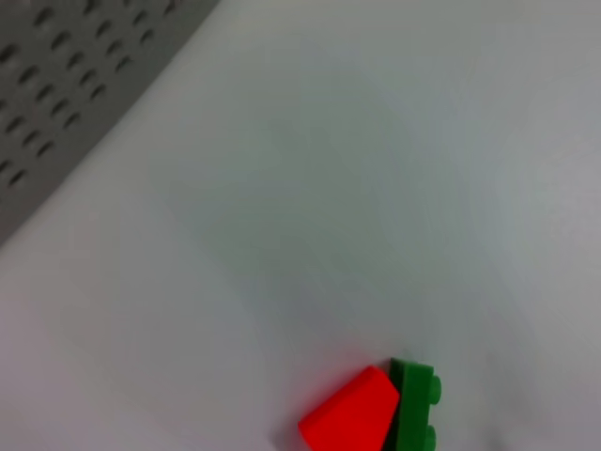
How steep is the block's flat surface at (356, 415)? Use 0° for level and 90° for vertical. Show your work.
Normal (right, down, forward): x=0.02, y=-0.16, z=-0.99
Up: x=0.10, y=-0.13, z=-0.99
Result: 4°.

